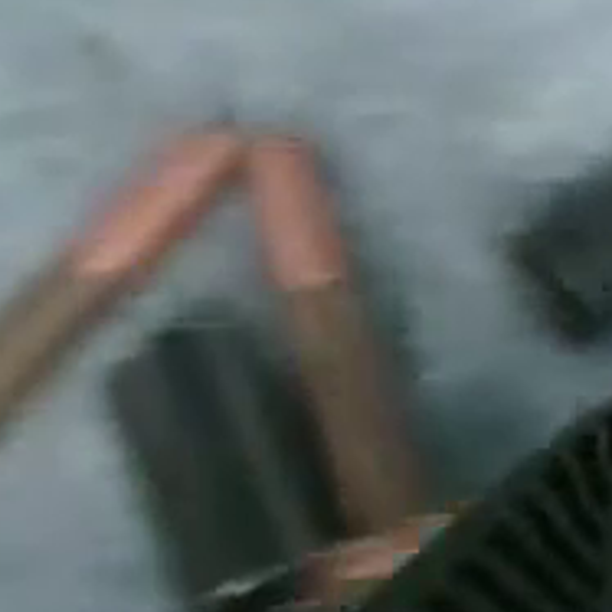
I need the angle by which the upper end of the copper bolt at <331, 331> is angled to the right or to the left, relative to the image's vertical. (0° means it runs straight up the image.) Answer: Left by 17 degrees.
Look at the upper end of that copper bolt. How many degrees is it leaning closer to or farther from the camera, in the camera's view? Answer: Farther by 31 degrees.
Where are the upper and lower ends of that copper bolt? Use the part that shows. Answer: <269, 134> and <392, 530>
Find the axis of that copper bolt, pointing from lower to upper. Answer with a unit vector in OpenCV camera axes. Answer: (-0.25, -0.82, 0.52)
